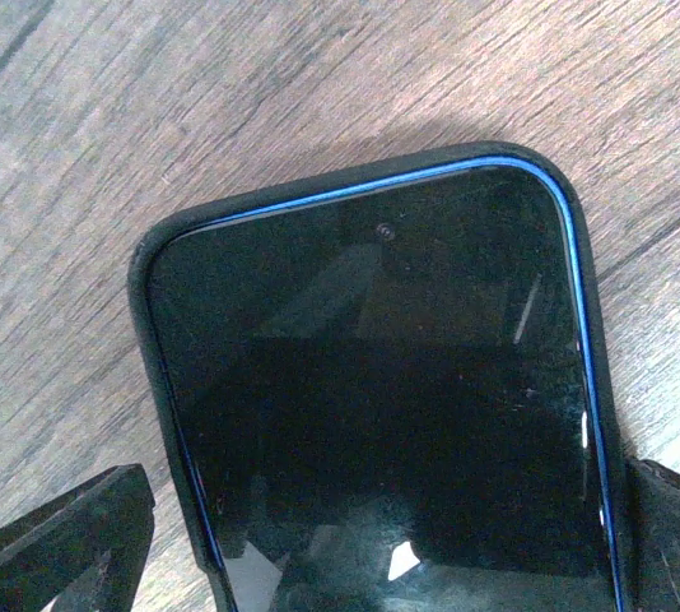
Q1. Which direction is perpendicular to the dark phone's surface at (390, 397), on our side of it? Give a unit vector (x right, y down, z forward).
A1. (-0.16, 0.16, -0.97)

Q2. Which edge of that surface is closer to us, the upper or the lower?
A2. Upper

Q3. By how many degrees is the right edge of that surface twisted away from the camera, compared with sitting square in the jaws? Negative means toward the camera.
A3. -4

